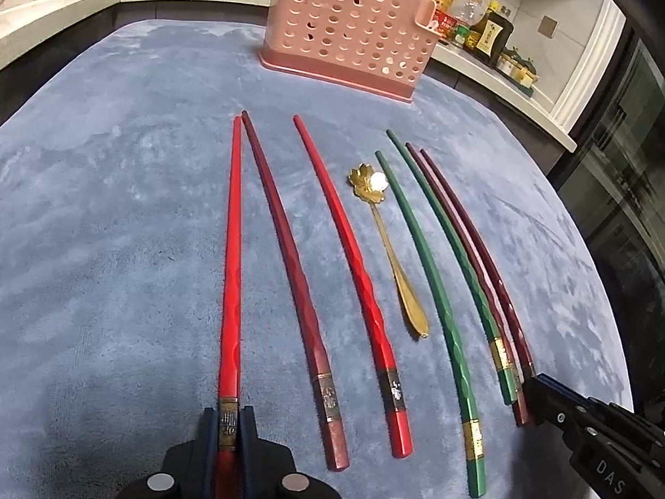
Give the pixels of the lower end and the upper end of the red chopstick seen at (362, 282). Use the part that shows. (403, 457) and (294, 115)
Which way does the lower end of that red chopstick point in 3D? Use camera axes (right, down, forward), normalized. [0.24, 0.79, -0.56]
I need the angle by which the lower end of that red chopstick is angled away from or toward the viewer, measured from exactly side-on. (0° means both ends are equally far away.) Toward by 37°
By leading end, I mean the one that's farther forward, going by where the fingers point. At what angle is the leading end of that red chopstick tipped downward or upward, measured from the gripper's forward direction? Up by 50°
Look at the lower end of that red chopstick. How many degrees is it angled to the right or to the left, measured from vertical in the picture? Right by 18°
